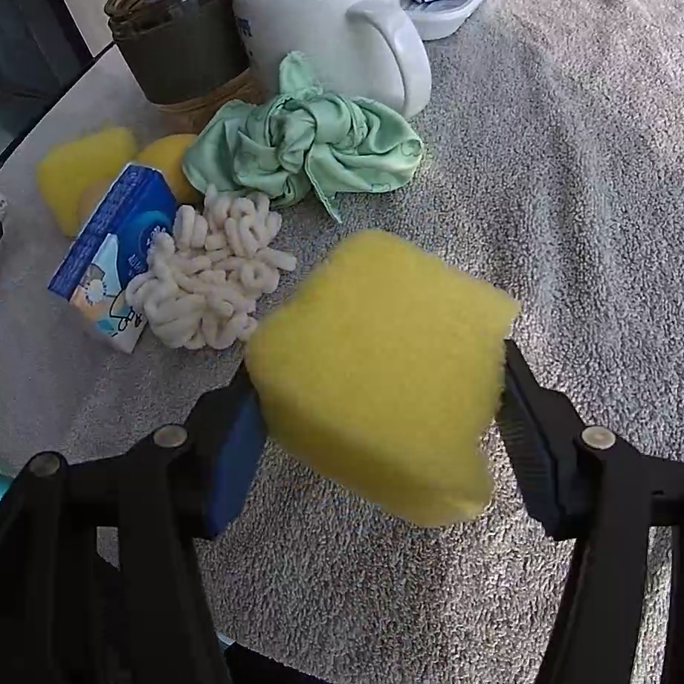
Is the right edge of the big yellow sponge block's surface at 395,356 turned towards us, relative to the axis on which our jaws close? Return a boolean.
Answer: False
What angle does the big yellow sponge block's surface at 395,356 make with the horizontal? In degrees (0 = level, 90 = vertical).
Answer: 21 degrees
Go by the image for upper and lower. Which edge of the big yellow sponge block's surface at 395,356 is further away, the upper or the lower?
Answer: The upper edge
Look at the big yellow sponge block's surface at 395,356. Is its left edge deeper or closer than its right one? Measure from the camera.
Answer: Closer
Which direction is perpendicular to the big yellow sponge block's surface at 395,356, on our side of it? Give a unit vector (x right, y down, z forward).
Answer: [0.10, -0.51, -0.85]
